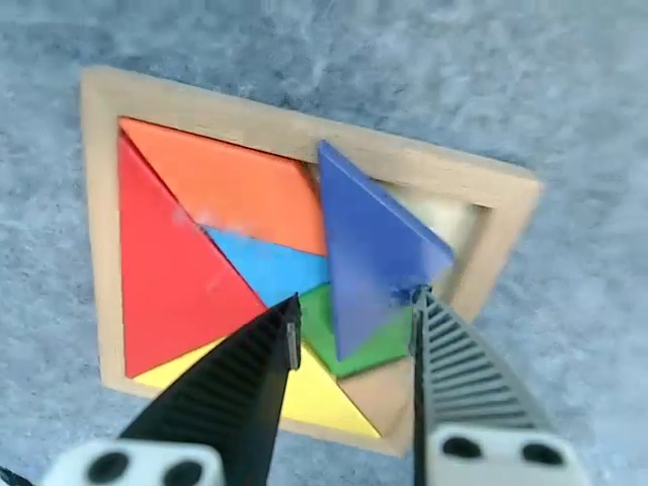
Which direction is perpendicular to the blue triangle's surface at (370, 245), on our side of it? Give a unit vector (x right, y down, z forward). x=-0.12, y=0.53, z=-0.84
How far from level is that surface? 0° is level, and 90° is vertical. 2°
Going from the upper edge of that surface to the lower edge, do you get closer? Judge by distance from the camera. nope
